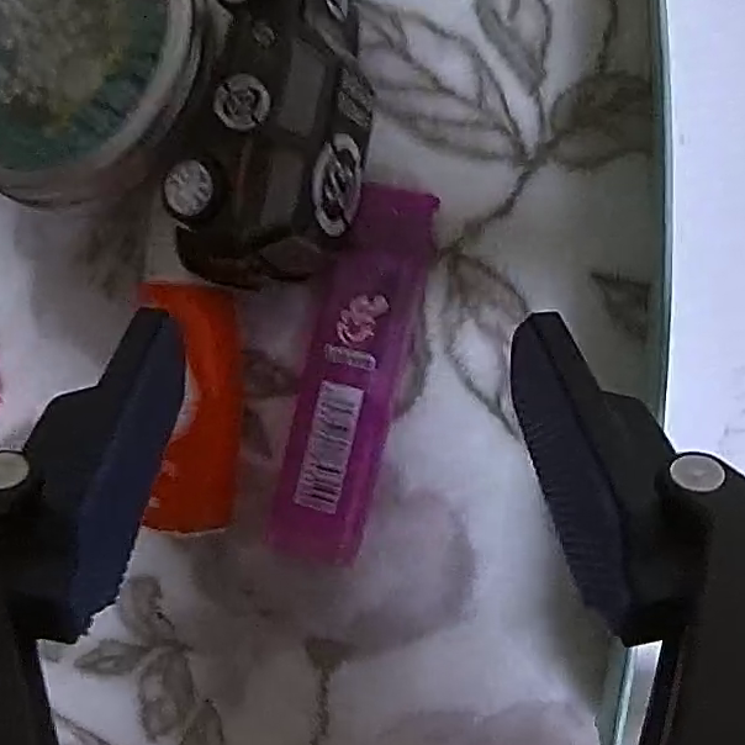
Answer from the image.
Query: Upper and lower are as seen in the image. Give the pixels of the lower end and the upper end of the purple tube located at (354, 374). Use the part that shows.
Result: (306, 559) and (400, 187)
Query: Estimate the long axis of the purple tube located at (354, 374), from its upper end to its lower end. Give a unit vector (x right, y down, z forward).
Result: x=-0.23, y=0.97, z=0.07
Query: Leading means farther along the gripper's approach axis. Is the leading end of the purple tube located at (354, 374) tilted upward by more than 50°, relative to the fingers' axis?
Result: Yep
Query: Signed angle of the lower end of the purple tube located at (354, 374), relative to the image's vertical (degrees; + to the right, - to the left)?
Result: -14
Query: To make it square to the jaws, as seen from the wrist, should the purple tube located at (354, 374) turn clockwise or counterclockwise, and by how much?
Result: Turn it CCW by 15°
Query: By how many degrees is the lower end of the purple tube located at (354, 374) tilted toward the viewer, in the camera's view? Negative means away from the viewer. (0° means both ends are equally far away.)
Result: -5
